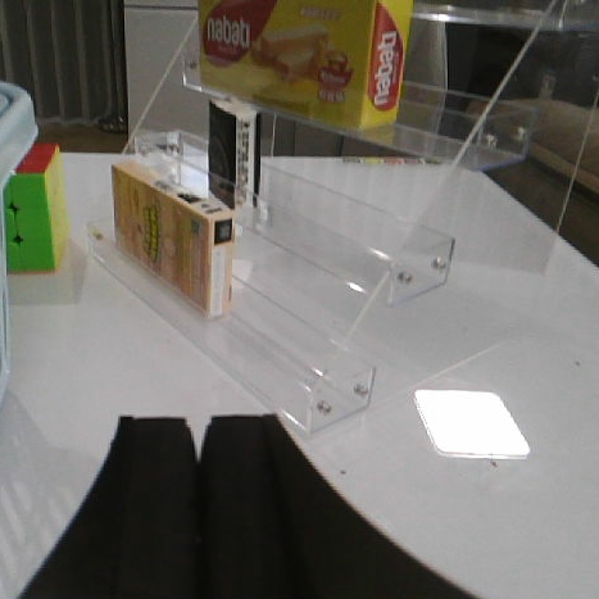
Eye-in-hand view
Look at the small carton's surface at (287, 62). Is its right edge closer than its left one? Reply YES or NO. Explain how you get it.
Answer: Normal (right, down, forward): x=-0.73, y=0.30, z=-0.61
Result: YES
